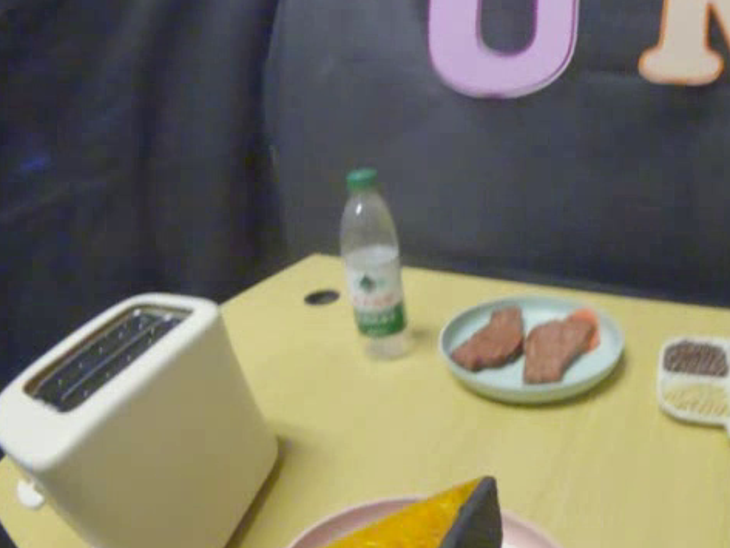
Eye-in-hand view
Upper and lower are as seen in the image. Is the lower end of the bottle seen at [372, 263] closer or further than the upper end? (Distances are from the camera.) further
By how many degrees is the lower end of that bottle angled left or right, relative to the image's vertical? 6° right
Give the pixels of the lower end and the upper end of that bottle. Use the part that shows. [385, 358] and [366, 168]
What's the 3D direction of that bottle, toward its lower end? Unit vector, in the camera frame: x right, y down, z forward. [0.11, 0.96, 0.27]
